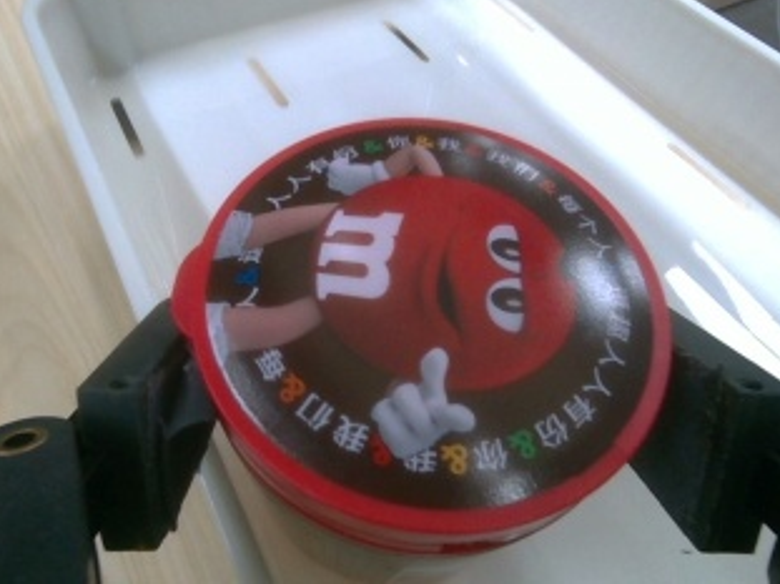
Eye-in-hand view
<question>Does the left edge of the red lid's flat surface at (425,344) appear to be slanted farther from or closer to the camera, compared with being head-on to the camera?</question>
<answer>Closer to the camera.</answer>
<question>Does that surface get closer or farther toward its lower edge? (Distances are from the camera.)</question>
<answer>Closer.</answer>
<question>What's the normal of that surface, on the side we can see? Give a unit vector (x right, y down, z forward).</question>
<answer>[0.09, -0.50, -0.86]</answer>
